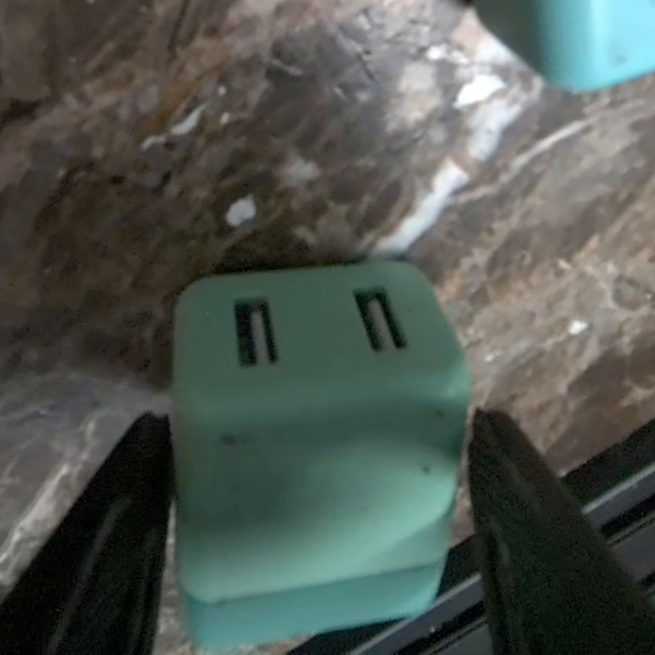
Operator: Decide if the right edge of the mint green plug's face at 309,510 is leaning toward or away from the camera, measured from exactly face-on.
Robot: away from the camera
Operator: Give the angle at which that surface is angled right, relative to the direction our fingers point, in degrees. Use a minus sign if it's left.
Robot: 10
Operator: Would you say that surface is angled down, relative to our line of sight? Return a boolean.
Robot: true
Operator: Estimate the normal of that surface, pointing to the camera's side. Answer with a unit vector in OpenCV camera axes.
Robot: x=0.18, y=0.60, z=-0.77
